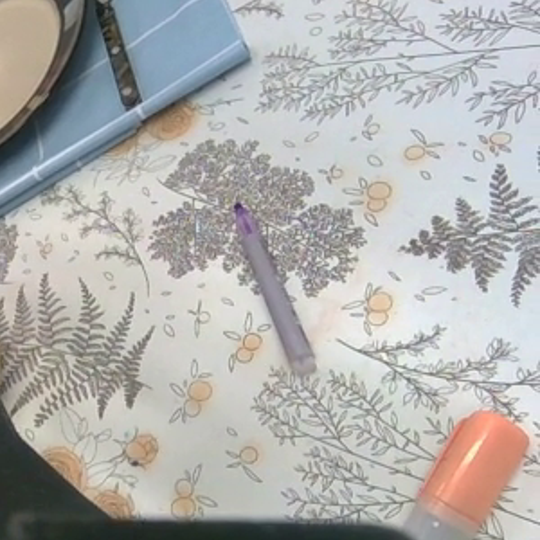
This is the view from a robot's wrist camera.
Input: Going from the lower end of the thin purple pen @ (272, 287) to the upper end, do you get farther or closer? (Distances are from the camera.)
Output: farther
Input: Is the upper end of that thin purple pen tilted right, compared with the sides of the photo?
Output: no
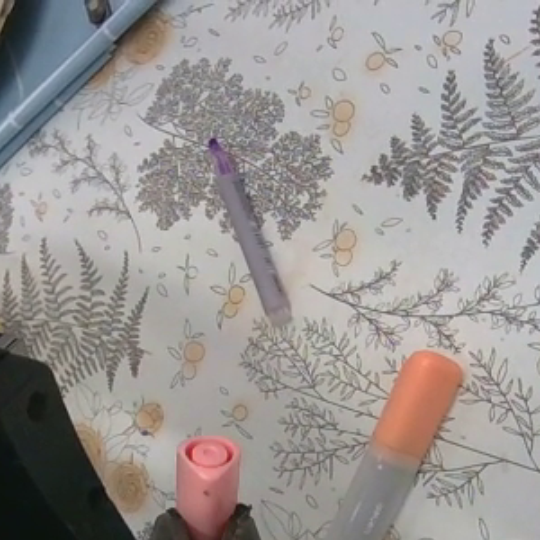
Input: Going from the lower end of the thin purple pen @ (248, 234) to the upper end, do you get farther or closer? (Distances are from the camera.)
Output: farther
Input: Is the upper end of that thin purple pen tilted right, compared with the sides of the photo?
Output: no
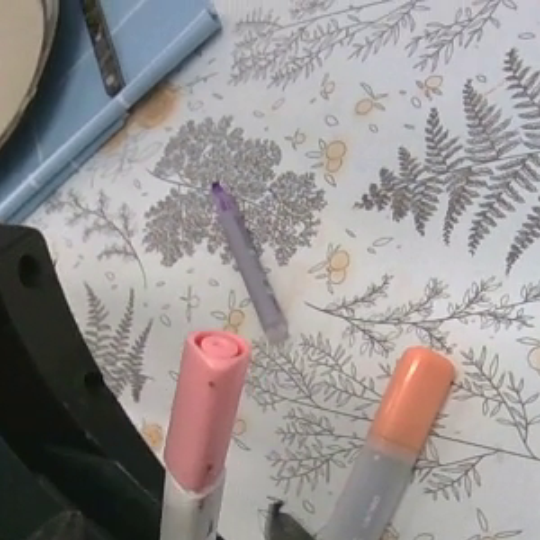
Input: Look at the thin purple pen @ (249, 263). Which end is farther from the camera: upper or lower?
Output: upper
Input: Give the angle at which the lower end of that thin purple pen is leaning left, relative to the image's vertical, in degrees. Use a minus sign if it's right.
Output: -23
